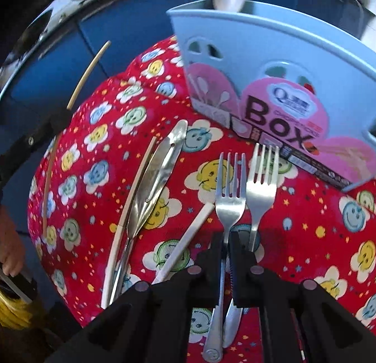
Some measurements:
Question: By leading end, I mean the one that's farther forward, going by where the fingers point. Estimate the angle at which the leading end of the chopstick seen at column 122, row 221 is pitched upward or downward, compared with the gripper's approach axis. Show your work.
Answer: Ends: upper column 156, row 137; lower column 104, row 308
Axis, lower to upper (right, down, forward): (0.34, -0.91, 0.24)
Fingers: (0.20, -0.19, 0.96)
Result: 61° upward

